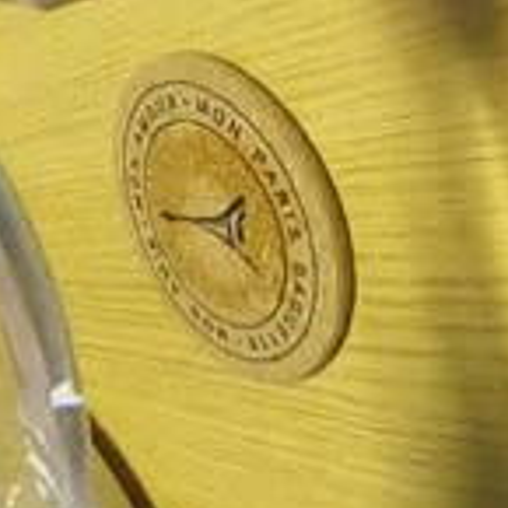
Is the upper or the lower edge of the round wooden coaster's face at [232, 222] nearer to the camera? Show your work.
Normal (right, down, forward): (-0.76, 0.29, -0.58)
Result: the upper edge

